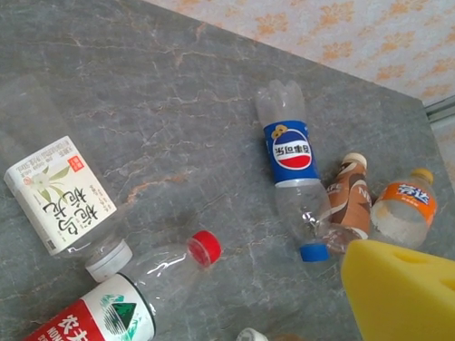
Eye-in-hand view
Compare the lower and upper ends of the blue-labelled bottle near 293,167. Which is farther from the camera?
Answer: upper
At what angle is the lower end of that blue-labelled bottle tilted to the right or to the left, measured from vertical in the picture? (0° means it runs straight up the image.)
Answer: right by 12°
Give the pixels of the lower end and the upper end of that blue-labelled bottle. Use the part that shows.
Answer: 313,261 and 275,80
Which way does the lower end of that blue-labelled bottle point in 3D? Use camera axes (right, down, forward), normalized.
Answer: [0.14, 0.98, -0.17]
